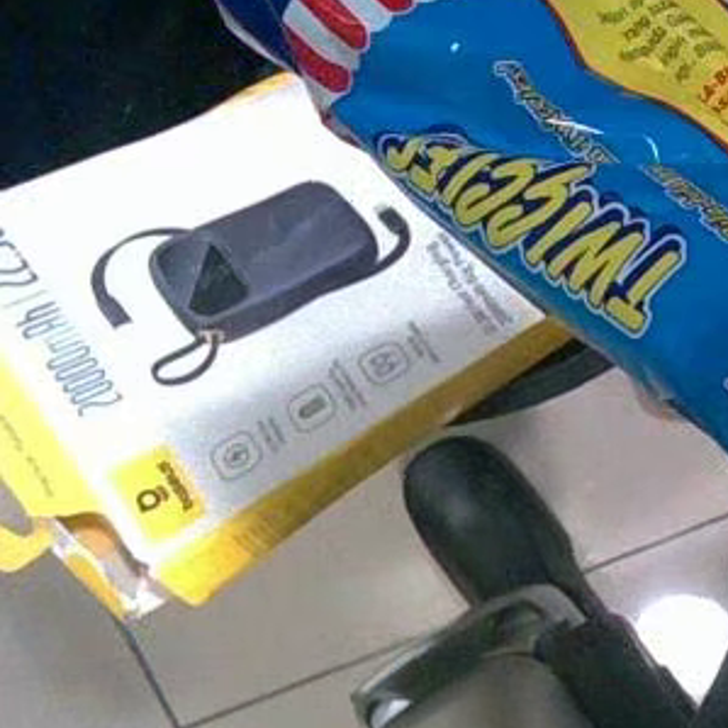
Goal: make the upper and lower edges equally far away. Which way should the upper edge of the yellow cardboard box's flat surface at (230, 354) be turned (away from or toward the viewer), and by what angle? Turn it 5 degrees toward the viewer.
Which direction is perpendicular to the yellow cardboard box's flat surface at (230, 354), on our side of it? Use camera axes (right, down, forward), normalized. x=-0.03, y=-0.08, z=-1.00
